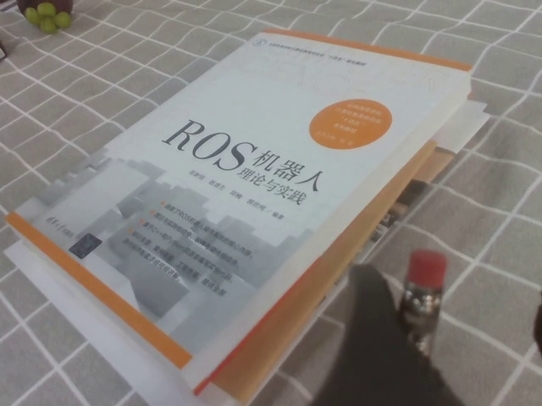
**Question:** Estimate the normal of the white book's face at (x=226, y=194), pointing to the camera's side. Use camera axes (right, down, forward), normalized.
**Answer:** x=-0.20, y=-0.69, z=-0.69

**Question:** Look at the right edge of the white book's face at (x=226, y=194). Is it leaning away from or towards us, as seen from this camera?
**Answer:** towards us

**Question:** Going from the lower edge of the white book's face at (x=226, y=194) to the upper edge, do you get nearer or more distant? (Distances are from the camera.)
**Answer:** more distant

